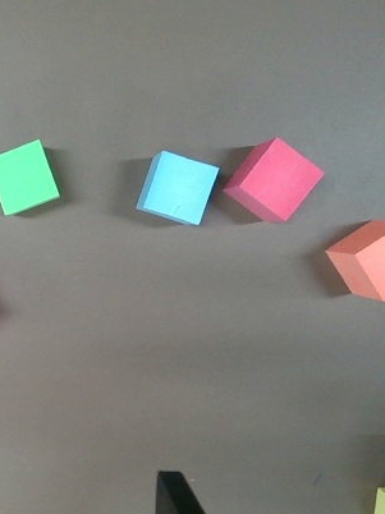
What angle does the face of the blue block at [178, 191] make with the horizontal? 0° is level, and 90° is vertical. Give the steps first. Normal (right, down, forward): x=0.23, y=0.09, z=-0.97
Up: x=0.24, y=0.08, z=-0.97
Result: 1 degree
